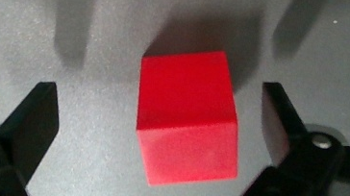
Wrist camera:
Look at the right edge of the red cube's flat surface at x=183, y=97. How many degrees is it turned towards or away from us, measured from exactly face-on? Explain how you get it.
Normal (right, down, forward): x=-0.10, y=-0.64, z=-0.76
Result: 7 degrees towards us
